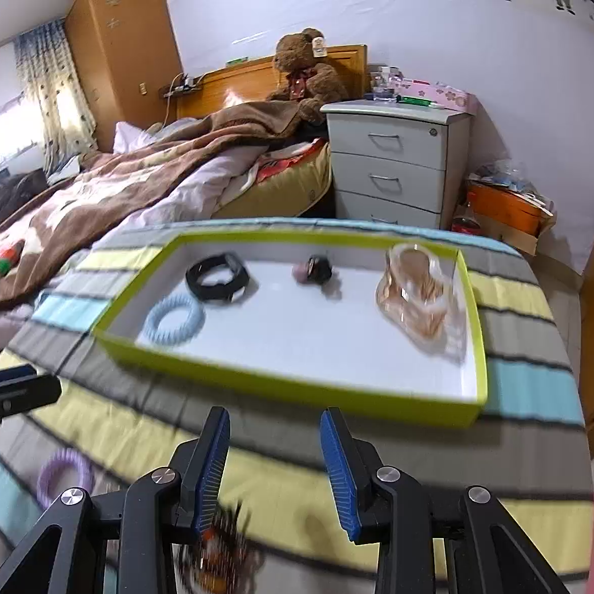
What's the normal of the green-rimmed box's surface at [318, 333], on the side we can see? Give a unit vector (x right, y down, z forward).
x=-0.09, y=-0.76, z=-0.65
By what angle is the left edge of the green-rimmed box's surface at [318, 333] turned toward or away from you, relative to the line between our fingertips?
away from me by 9°
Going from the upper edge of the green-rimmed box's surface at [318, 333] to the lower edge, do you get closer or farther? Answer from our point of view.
closer
